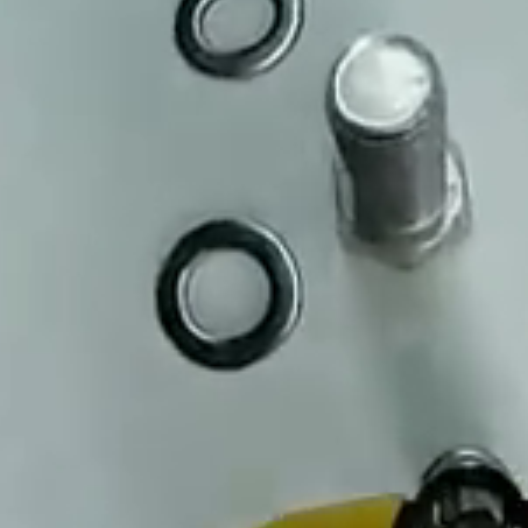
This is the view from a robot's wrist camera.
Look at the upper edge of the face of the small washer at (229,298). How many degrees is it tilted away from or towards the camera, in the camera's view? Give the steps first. Normal (right, down, forward): [-0.23, -0.21, -0.95]
Result: Away from the camera by 10°
